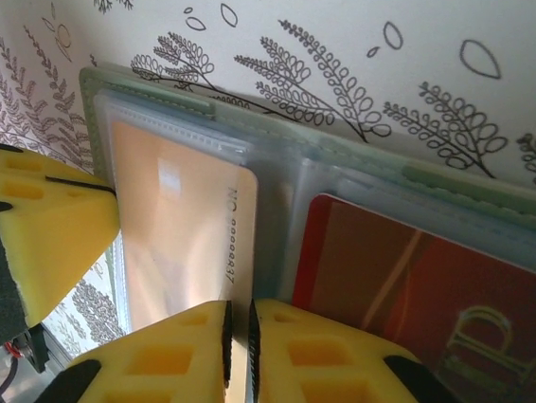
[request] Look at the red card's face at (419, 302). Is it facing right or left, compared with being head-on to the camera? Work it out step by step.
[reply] Normal (right, down, forward): [-0.51, 0.39, -0.77]
Result: left
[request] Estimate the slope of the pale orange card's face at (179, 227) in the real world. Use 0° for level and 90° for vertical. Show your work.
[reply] Normal (right, down, forward): [-0.61, 0.35, -0.72]
Up: [-0.56, 0.40, -0.72]
Result: 4 degrees
